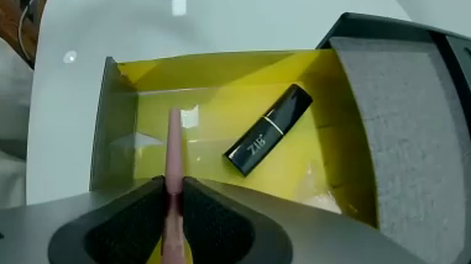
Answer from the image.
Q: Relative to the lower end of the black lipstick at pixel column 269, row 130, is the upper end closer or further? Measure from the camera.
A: Further
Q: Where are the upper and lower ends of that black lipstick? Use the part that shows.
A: column 304, row 90 and column 233, row 165
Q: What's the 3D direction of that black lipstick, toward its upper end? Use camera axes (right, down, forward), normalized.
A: x=0.71, y=-0.67, z=0.24
